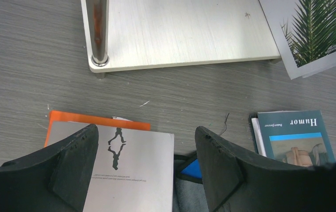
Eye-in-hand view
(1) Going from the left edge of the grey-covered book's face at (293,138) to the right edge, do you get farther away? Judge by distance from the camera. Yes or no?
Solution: yes
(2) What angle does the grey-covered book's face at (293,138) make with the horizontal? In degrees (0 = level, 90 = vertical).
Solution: 5 deg
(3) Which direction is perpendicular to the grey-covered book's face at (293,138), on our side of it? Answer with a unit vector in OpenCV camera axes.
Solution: (0.25, -0.30, -0.92)
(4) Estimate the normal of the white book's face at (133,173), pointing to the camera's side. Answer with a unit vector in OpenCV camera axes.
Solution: (0.30, -0.26, -0.92)
